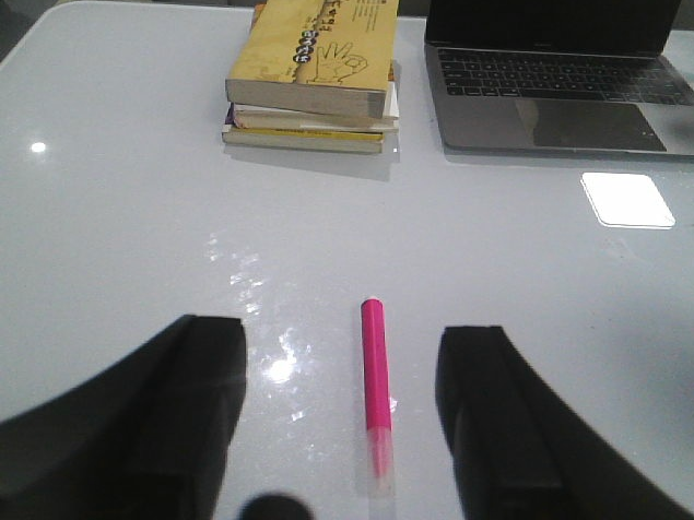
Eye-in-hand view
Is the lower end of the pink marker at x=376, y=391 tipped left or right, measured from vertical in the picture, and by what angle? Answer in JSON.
{"direction": "right", "degrees": 4}
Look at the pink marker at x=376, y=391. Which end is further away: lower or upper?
the upper end
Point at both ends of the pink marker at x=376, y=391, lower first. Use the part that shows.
x=383, y=495 and x=371, y=298
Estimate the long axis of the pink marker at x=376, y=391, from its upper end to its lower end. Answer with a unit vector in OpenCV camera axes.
(0.02, 0.80, -0.60)
